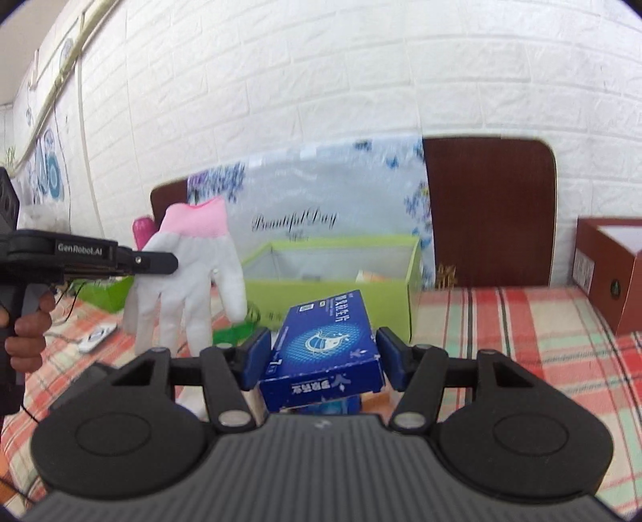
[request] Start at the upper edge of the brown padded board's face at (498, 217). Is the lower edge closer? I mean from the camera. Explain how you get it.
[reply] Normal (right, down, forward): [-0.37, 0.34, -0.86]
Result: No
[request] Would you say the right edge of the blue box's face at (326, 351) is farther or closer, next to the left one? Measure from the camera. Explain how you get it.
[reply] Normal (right, down, forward): [-0.24, -0.95, -0.20]
Result: Closer
